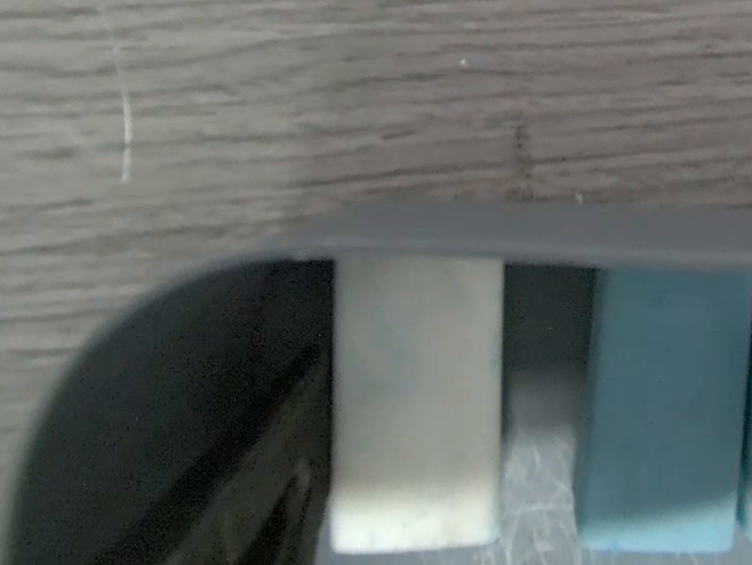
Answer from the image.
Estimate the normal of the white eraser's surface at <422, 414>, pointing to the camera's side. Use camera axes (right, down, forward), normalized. (-0.20, 0.34, -0.92)
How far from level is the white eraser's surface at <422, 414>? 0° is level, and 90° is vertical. 1°
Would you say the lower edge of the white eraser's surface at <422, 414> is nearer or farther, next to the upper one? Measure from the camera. farther
